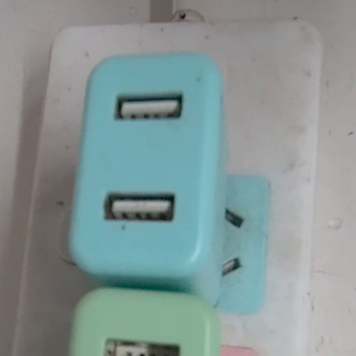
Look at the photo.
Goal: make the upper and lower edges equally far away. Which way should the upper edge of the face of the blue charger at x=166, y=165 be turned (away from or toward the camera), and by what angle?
Turn it 24 degrees toward the camera.
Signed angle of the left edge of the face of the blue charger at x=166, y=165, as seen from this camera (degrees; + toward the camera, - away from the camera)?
-7
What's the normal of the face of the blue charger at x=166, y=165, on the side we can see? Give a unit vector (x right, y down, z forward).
(-0.09, -0.39, -0.92)
